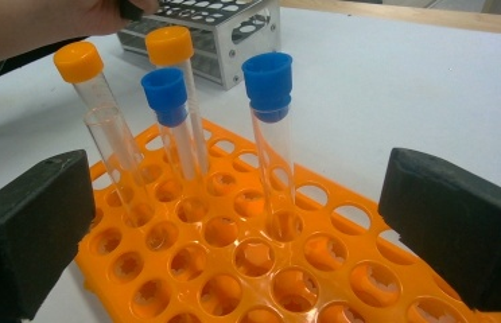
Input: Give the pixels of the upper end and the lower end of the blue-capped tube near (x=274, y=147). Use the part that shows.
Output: (x=265, y=53) and (x=283, y=240)
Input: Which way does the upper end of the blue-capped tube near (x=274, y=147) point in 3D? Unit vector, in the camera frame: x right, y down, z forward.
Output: [-0.13, -0.71, -0.69]
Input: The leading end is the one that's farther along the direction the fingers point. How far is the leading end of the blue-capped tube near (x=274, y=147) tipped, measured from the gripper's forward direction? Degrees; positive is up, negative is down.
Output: -65
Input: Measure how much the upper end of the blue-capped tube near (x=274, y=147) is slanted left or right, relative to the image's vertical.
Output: 5 degrees left
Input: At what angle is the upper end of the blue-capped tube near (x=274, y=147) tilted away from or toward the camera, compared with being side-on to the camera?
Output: 47 degrees toward
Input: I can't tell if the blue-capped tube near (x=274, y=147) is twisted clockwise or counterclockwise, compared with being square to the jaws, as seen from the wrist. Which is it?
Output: Counterclockwise
